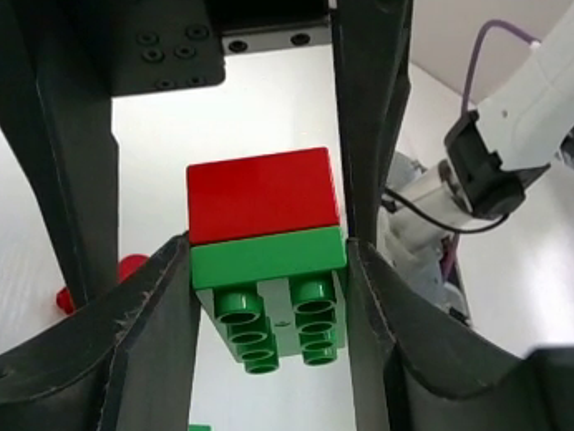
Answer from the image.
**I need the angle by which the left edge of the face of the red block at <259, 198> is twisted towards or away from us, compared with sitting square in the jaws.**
Away from us by 3 degrees

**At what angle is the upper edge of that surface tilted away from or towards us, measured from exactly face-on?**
Away from us by 28 degrees

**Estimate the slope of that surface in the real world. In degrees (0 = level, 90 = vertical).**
44 degrees

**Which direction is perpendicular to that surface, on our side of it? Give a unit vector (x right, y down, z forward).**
(-0.08, -0.45, -0.89)

